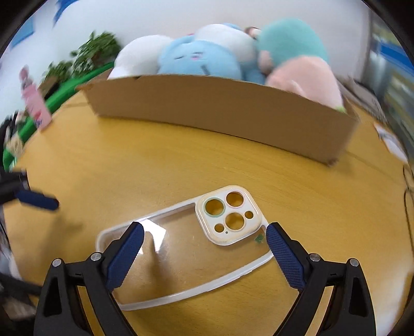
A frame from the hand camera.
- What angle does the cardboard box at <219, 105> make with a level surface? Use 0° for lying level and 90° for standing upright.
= 2 degrees
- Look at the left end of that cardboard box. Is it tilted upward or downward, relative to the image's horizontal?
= Upward
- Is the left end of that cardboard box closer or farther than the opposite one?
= Farther
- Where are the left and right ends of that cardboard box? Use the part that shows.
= <79, 99> and <351, 151>
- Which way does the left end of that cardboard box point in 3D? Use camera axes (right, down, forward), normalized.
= [-0.93, -0.28, 0.23]
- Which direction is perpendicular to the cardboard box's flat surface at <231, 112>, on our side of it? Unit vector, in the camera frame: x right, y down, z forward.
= [-0.36, 0.76, -0.55]
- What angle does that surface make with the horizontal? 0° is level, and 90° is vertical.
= 88 degrees
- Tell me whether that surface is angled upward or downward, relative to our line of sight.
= Downward
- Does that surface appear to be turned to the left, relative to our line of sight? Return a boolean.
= True
